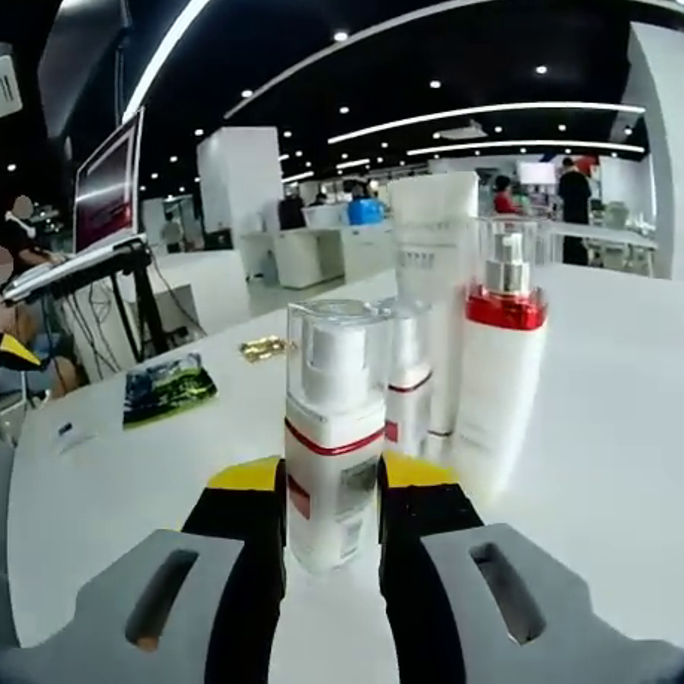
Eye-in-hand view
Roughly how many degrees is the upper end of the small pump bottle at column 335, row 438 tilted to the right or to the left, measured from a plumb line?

to the right by 11°

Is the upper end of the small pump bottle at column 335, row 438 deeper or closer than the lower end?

closer

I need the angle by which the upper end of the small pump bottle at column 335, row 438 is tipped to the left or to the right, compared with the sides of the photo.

to the right by 4°

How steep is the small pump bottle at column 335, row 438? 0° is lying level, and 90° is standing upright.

75°

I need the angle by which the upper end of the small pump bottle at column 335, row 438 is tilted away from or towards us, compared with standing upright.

away from us by 10°

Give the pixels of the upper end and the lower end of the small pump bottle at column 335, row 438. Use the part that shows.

column 344, row 300 and column 324, row 573

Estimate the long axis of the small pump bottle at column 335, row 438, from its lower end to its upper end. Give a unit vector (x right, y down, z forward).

x=0.06, y=-0.97, z=-0.23

